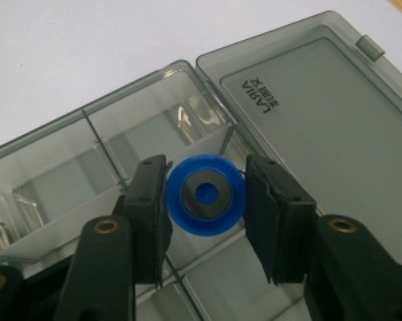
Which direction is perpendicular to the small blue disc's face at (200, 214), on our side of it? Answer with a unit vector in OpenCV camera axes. (0.10, 0.05, -0.99)
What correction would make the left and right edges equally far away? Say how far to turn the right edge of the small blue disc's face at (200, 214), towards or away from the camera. Turn it 6 deg towards the camera.
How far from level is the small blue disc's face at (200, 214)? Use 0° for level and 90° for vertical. 24 deg.
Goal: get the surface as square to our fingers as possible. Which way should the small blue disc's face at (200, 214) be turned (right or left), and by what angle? Turn it 1 deg left.
